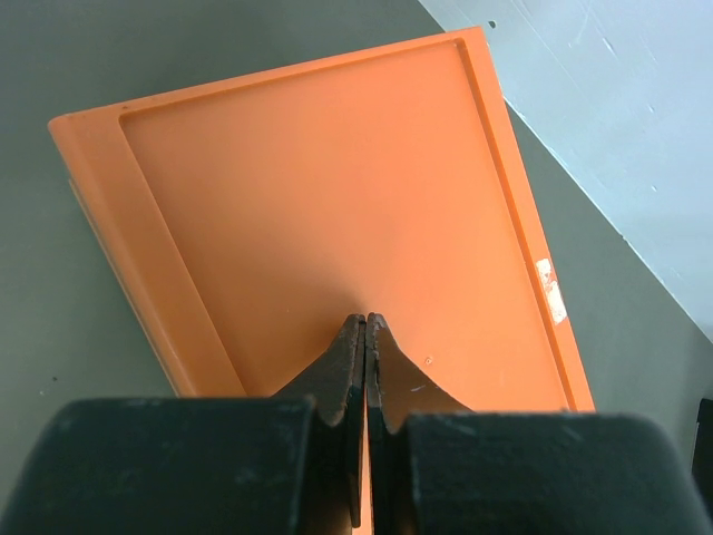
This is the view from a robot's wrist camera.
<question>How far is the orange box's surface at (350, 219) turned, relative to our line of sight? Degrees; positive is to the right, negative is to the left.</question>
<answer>27</answer>
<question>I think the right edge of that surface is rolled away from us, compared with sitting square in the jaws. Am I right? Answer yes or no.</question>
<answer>yes</answer>
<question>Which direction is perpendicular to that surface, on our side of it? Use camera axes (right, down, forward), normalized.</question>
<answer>x=0.46, y=-0.01, z=-0.89</answer>
